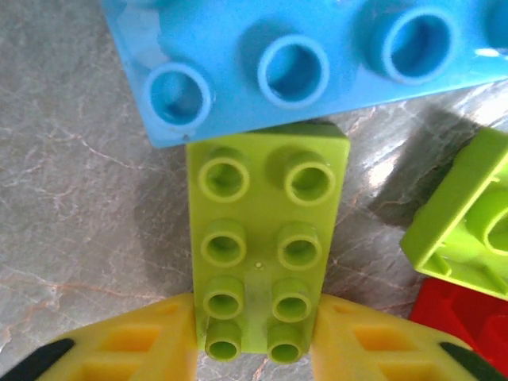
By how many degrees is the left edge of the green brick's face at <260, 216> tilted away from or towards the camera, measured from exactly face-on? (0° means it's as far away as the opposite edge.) Towards by 1°.
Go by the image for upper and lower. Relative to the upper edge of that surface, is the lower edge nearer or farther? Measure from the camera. Farther.
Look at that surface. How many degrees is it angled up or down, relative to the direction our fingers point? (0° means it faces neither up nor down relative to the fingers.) Down by 3°.
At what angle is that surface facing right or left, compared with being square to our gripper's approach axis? 0°.
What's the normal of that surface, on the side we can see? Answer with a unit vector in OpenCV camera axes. (0.00, 0.47, -0.88)
